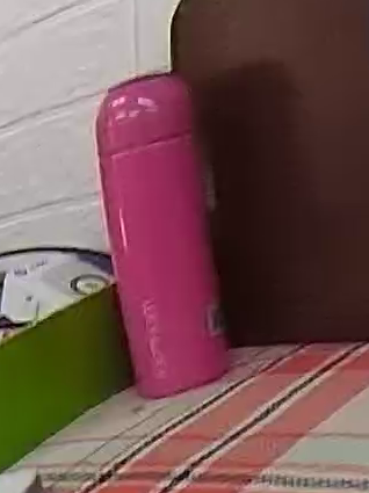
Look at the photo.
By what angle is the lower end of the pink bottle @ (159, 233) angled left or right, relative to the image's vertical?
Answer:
right by 10°
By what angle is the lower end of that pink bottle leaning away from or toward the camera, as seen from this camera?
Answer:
away from the camera by 3°
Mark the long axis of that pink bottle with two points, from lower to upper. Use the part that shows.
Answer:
(192, 388) and (139, 77)
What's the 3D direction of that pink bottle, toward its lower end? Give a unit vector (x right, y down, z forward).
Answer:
(0.24, 0.97, 0.08)
